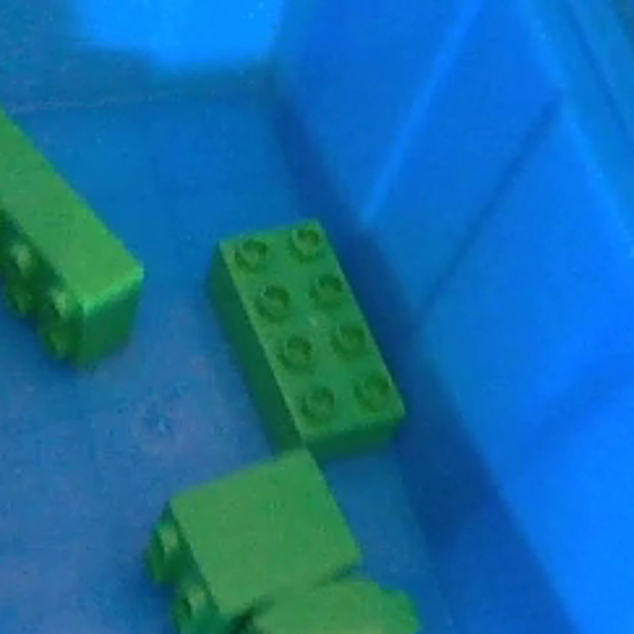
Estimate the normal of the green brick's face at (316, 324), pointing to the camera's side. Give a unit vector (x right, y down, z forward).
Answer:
[0.24, -0.55, -0.80]
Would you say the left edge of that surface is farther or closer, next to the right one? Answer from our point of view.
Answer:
Closer
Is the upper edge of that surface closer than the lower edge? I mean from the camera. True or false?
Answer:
False
